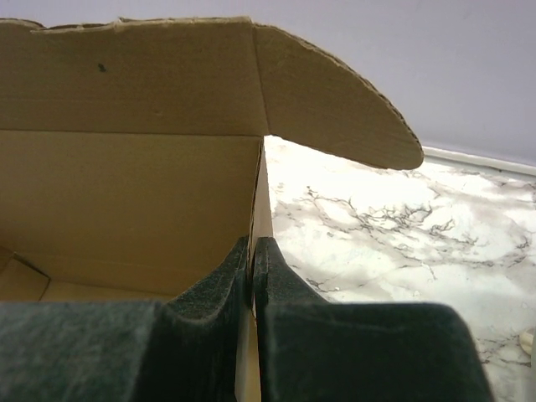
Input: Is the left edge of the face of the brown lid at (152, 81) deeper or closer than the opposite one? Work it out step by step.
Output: Normal (right, down, forward): x=-0.15, y=0.86, z=-0.49
Result: Deeper.
